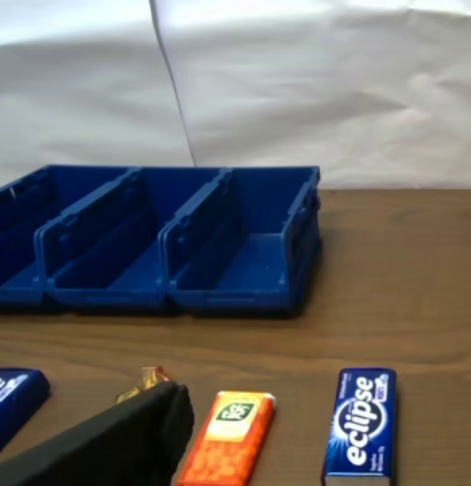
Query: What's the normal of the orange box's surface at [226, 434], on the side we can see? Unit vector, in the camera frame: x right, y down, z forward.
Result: [-0.20, -0.84, -0.50]
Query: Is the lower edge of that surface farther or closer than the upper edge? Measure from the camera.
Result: closer
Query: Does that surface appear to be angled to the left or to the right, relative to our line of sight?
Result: to the left
